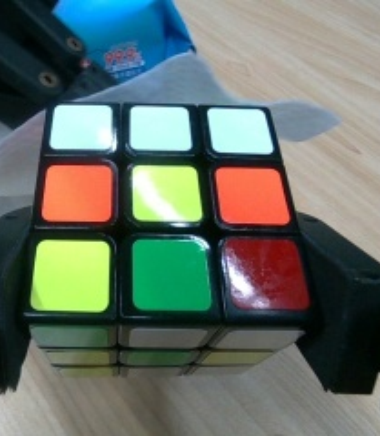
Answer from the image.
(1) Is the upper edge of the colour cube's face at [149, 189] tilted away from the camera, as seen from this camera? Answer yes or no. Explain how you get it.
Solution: Normal (right, down, forward): (0.20, -0.44, -0.88)
Result: yes
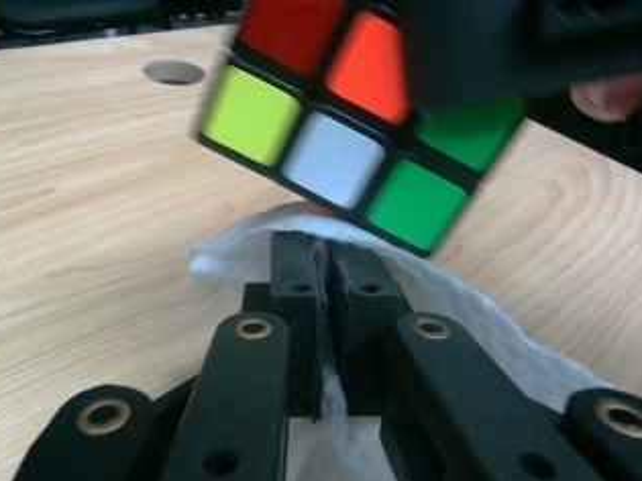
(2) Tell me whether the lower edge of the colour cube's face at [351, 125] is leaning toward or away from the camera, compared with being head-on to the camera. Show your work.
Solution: Normal (right, down, forward): (-0.07, 0.40, -0.92)
Result: away
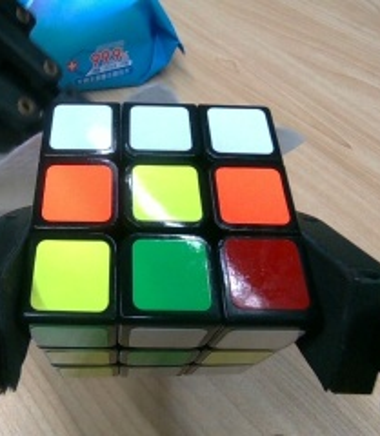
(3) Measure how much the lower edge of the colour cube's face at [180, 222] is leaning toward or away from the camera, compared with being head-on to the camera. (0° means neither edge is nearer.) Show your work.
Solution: Normal (right, down, forward): (0.29, -0.36, -0.89)
Result: 21 degrees toward
